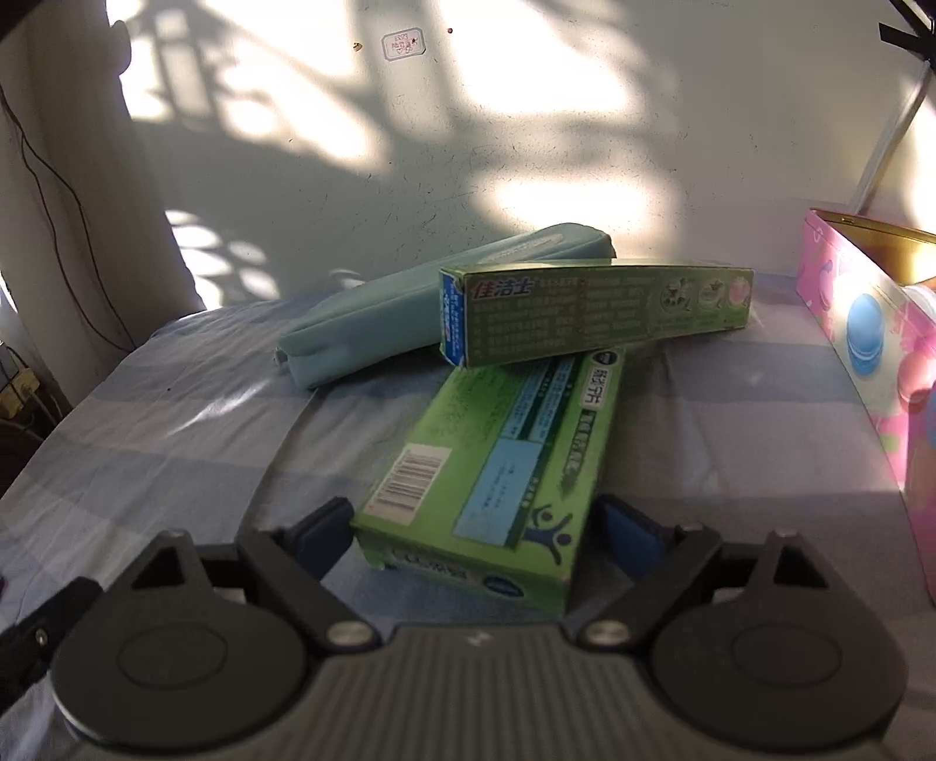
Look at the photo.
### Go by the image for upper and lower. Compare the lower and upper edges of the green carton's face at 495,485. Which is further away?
upper

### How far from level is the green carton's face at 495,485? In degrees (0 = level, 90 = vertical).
3 deg

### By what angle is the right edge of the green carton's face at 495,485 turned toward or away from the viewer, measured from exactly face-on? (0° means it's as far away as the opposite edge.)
toward by 6 deg

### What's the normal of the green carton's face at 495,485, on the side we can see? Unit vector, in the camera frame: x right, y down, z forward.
x=-0.12, y=-0.81, z=-0.57

